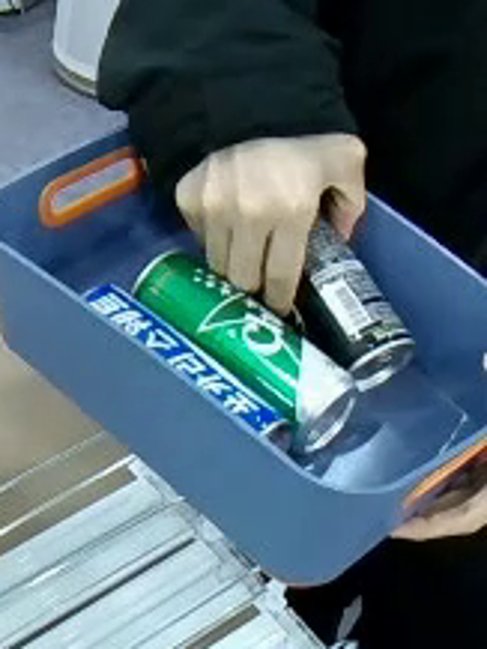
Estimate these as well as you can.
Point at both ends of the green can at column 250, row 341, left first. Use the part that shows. column 150, row 265 and column 348, row 421
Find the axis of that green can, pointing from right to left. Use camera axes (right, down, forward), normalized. (-0.72, -0.57, 0.40)
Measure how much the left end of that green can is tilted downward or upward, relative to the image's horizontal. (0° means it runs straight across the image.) up by 38 deg
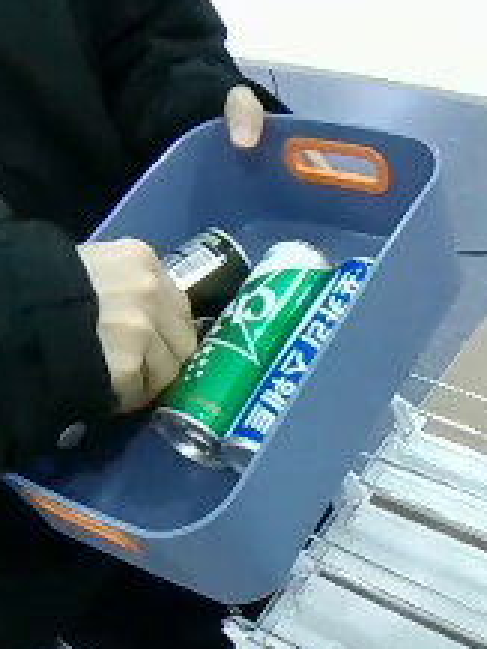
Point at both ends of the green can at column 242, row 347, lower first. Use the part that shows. column 175, row 449 and column 311, row 246
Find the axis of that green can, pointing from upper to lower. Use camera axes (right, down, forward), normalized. (-0.51, 0.75, -0.42)
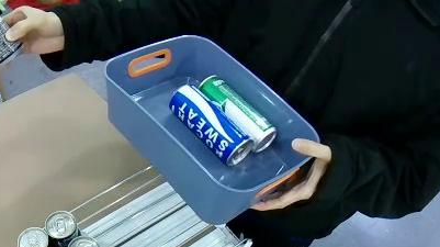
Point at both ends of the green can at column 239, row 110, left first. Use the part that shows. column 205, row 79 and column 271, row 142
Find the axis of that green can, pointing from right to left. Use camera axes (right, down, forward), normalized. (-0.64, -0.64, 0.42)
